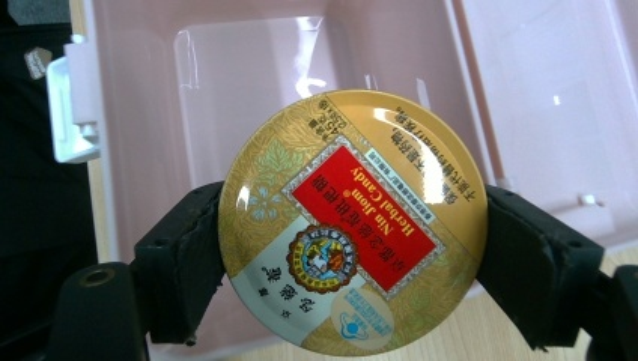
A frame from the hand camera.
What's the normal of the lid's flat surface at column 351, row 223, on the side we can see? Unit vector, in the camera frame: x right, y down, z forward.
(0.04, 0.06, -1.00)
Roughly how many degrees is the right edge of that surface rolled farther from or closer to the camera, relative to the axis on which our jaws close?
2° farther from the camera.
